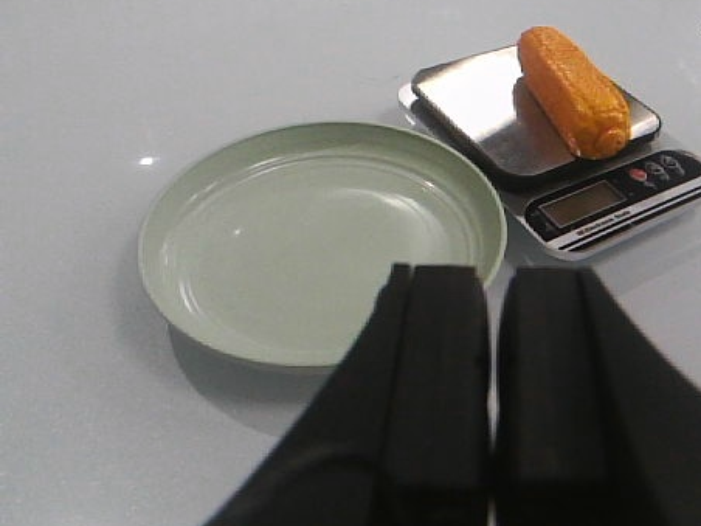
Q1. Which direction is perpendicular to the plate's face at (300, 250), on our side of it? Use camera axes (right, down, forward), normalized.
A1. (0.00, -0.70, -0.71)

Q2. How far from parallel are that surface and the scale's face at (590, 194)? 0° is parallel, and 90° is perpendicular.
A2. 4 degrees.

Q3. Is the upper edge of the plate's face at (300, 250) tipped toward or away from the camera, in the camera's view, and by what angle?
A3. 46 degrees away from the camera.

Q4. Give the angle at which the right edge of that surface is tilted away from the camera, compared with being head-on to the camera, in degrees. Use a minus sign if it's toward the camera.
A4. -3

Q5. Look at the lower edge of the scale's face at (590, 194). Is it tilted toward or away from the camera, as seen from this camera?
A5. Toward the camera.

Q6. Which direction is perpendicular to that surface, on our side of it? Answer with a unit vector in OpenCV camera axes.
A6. (0.02, -0.65, -0.76)

